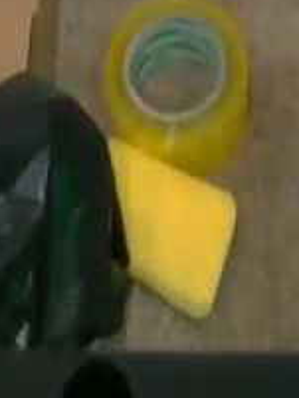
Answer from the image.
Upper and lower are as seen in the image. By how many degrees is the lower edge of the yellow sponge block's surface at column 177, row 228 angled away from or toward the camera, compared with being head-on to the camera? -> 15 degrees toward
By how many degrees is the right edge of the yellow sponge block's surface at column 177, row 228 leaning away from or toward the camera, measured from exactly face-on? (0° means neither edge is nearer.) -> 2 degrees toward
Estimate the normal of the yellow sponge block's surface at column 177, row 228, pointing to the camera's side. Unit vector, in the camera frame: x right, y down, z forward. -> [-0.07, -0.28, -0.96]
